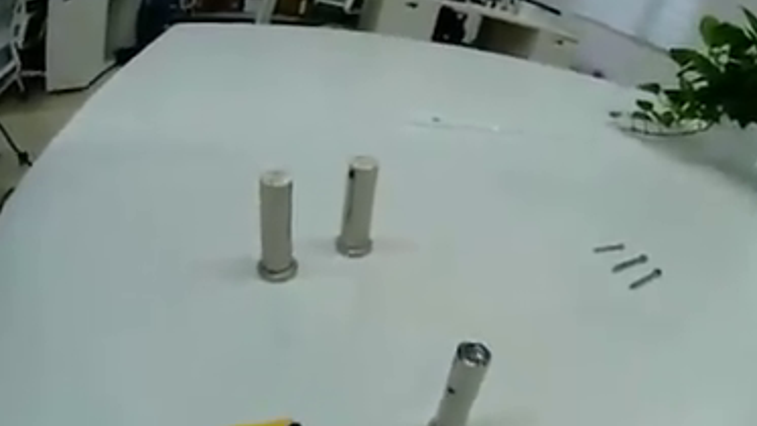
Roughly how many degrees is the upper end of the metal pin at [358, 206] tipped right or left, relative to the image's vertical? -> right by 6°
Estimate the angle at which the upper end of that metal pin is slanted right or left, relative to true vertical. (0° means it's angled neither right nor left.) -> left by 1°
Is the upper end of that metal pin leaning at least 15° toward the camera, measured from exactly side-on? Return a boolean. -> true
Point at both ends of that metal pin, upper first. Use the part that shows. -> [365, 156] and [353, 257]
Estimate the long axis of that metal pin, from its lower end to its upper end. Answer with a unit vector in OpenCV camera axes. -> (0.12, -0.85, -0.52)
